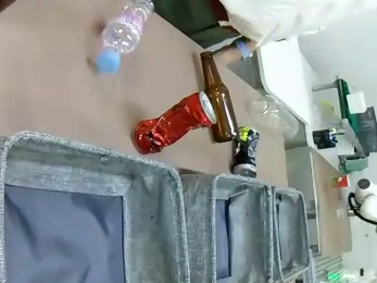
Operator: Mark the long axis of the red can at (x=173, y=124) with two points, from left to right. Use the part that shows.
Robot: (x=135, y=145) and (x=211, y=104)
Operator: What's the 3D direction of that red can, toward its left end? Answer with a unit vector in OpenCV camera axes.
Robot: (-0.81, 0.41, 0.42)
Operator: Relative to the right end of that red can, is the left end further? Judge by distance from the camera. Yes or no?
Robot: Yes
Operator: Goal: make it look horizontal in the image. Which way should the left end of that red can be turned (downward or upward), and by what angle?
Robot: Turn it upward by 29°
